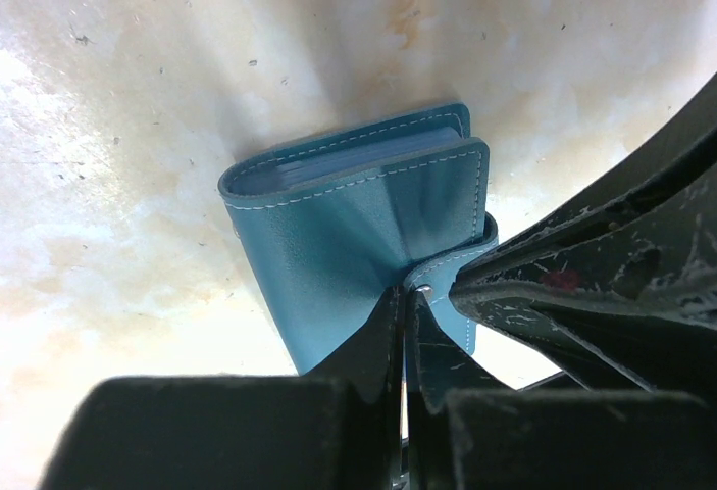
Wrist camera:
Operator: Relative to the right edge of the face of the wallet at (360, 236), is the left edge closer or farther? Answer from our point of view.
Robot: closer
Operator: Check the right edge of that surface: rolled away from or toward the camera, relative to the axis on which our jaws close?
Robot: away from the camera
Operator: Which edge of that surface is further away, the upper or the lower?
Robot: the lower edge
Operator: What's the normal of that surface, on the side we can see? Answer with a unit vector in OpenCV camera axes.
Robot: [0.27, 0.60, -0.75]
